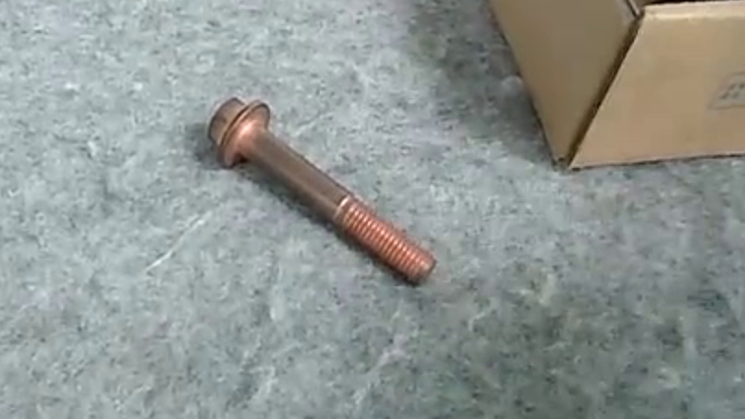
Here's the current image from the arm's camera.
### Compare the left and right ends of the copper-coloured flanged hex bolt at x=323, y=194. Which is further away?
left

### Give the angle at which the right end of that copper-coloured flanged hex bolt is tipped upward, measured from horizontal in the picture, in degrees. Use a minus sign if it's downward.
-38

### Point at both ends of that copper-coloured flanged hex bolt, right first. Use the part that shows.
x=427, y=276 and x=217, y=110

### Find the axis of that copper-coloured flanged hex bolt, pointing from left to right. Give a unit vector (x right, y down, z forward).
(0.76, 0.59, -0.29)

